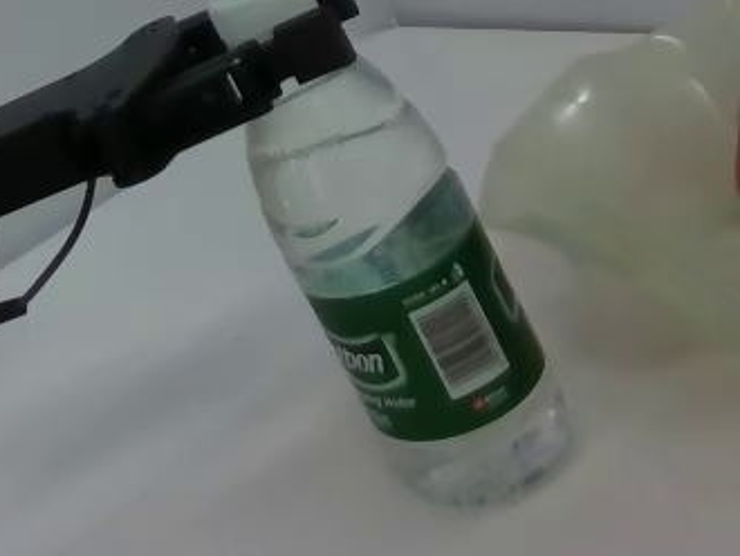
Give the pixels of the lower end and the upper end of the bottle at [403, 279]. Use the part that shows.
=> [503, 500] and [312, 78]
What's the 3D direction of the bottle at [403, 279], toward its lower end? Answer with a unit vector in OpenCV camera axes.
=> (0.37, 0.88, 0.31)
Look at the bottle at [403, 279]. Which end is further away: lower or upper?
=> Lower.
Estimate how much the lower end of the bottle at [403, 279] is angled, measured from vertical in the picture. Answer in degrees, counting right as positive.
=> 24
